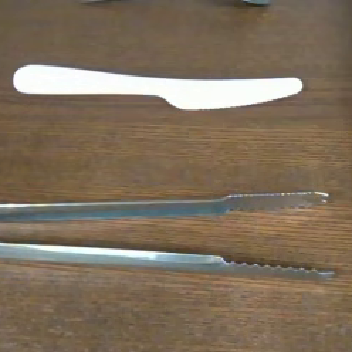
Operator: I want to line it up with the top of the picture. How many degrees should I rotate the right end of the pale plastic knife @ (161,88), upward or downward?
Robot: Turn it 4 deg up
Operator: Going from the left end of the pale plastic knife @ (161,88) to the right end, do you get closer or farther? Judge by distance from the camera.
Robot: Closer
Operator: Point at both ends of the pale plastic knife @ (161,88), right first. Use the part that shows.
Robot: (300,99) and (13,78)
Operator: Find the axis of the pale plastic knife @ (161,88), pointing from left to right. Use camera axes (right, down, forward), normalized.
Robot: x=0.95, y=0.10, z=-0.28
